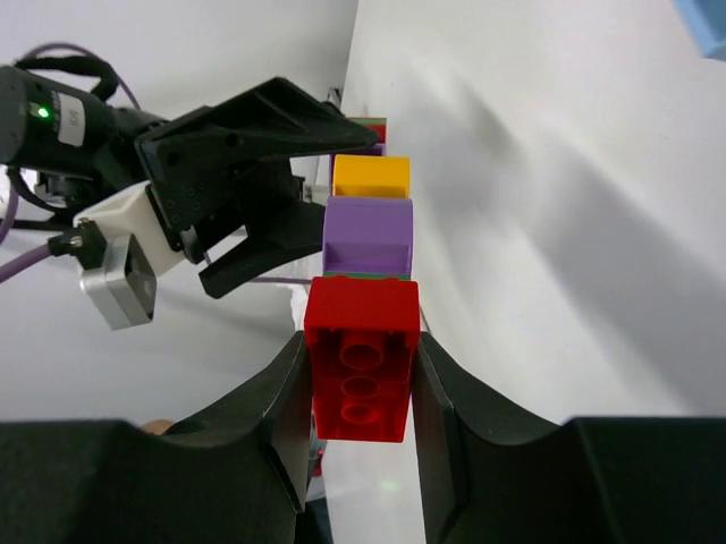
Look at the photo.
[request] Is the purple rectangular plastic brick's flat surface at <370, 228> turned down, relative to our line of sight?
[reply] No.
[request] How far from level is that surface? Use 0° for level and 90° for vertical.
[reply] 74°.
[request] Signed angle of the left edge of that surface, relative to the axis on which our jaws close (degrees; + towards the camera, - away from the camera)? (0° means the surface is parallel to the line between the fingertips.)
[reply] 0
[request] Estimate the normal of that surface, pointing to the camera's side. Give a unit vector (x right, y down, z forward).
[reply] (0.00, -0.42, -0.91)
